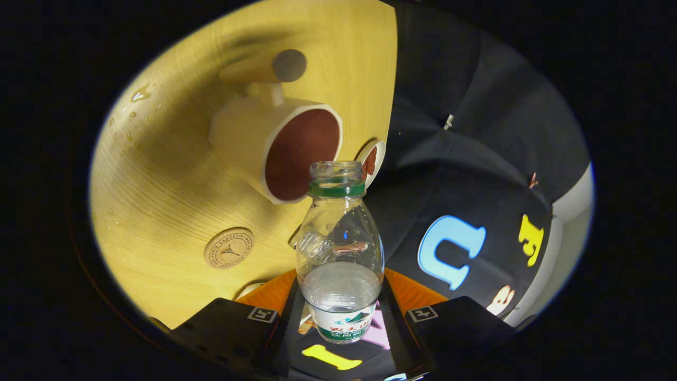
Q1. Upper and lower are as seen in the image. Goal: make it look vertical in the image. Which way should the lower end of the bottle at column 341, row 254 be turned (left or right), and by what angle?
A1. Turn it left by 3 deg.

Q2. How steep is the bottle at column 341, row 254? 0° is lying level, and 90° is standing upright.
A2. 28 deg.

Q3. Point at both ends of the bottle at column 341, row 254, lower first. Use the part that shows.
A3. column 346, row 343 and column 337, row 161

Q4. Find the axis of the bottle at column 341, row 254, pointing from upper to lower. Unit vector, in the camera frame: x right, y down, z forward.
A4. x=0.03, y=1.00, z=-0.06

